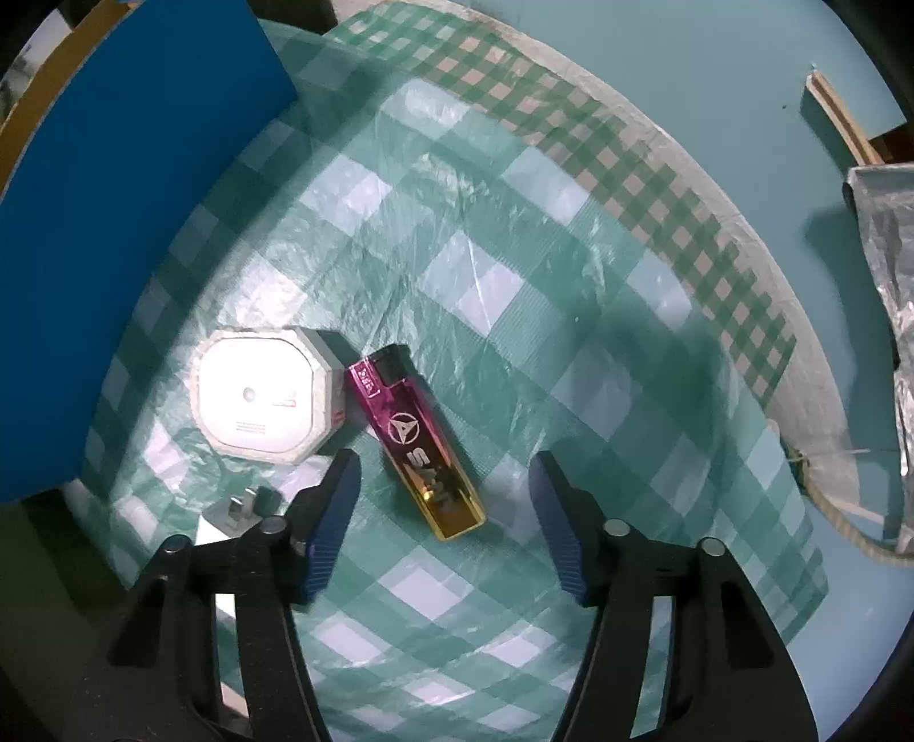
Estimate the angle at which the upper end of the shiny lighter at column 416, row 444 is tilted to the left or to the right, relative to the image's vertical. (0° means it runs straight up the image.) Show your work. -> Ends: upper column 370, row 354; lower column 465, row 533
Result: To the left by 28 degrees
